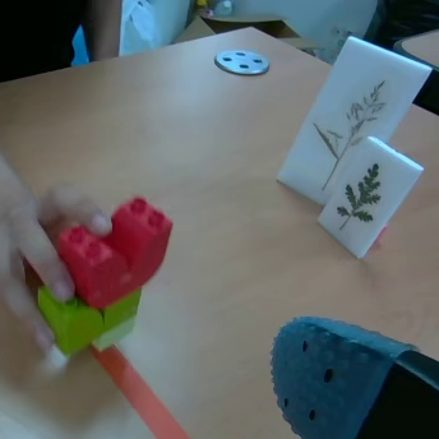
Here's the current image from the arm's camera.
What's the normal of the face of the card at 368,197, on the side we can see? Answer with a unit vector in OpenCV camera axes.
[-0.79, 0.16, -0.59]
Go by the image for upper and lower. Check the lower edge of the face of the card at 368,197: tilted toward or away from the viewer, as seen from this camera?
away
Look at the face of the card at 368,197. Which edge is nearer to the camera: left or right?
right
